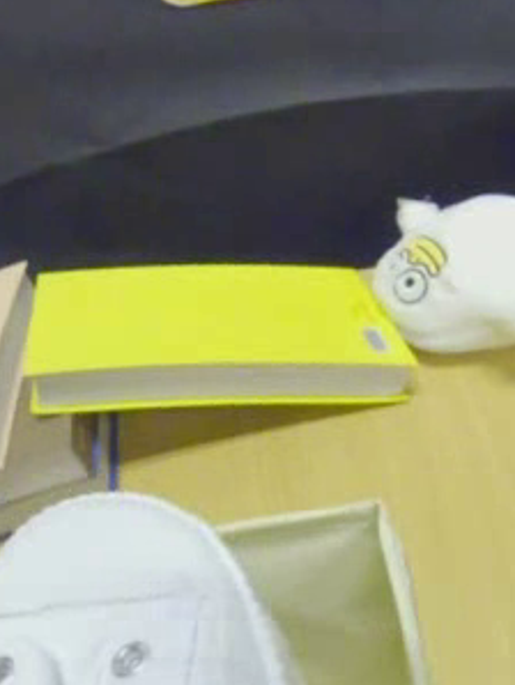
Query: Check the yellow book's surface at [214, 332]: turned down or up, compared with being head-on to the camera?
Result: Up
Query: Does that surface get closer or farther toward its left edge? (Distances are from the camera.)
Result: Closer
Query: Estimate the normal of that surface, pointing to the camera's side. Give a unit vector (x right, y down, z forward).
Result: x=0.13, y=-0.84, z=-0.52
